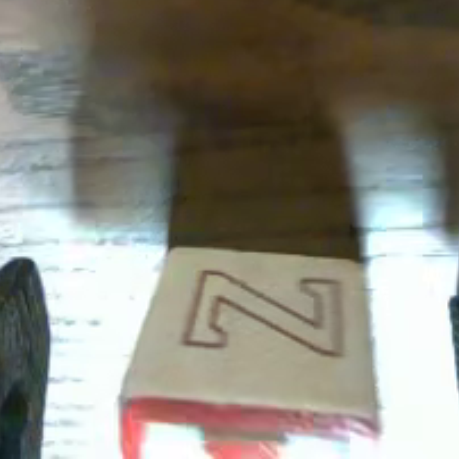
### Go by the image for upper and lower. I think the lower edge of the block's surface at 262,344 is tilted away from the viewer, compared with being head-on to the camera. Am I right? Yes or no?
no

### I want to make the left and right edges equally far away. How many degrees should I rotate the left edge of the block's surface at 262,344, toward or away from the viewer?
0°

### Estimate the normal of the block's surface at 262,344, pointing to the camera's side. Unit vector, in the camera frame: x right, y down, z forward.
[-0.02, -0.80, -0.60]

